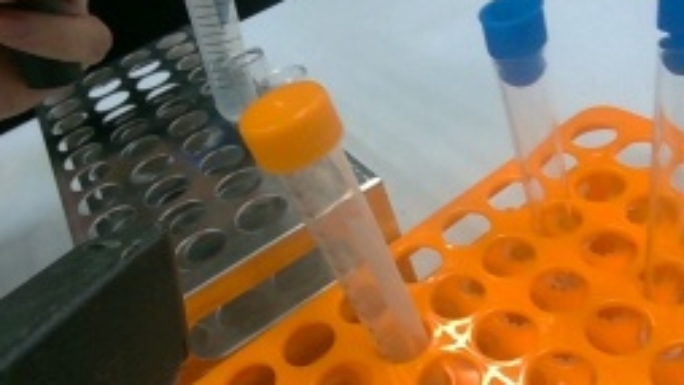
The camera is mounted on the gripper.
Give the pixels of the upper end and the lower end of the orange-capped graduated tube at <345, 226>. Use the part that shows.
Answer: <272, 90> and <415, 357>
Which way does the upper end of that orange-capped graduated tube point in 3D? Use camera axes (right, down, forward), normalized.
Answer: x=-0.37, y=-0.73, z=-0.58
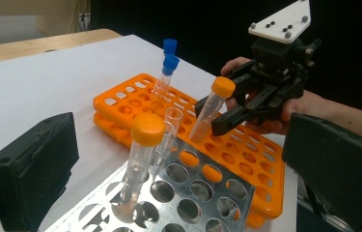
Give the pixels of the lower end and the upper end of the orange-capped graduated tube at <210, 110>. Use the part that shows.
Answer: <193, 141> and <227, 78>
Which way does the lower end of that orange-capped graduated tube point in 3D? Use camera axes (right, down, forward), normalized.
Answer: x=-0.30, y=0.69, z=0.66
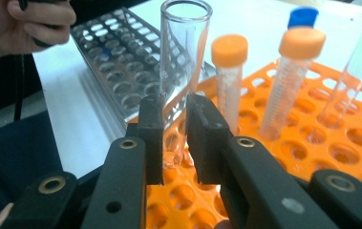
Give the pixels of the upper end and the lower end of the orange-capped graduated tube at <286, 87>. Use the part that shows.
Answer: <308, 27> and <266, 140>
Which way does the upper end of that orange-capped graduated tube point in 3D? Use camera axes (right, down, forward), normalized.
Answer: x=-0.07, y=-0.69, z=-0.72
